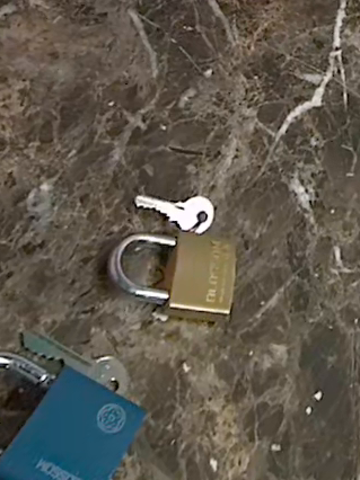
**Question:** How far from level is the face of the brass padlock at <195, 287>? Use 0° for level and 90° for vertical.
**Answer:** 4 deg

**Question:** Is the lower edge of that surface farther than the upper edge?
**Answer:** no

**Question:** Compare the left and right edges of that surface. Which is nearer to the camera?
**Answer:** the left edge

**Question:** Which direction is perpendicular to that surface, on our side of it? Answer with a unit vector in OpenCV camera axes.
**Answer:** (0.37, -0.47, -0.80)

